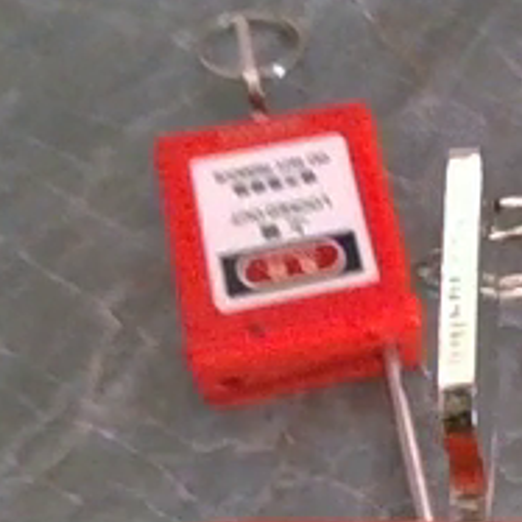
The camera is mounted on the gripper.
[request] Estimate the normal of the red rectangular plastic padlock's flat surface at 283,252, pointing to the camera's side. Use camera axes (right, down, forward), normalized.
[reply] (-0.12, -0.48, -0.87)
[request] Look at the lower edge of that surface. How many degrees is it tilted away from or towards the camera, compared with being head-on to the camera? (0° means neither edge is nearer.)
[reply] 29 degrees towards
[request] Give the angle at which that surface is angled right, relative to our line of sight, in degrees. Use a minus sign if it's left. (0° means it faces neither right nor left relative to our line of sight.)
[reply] -7
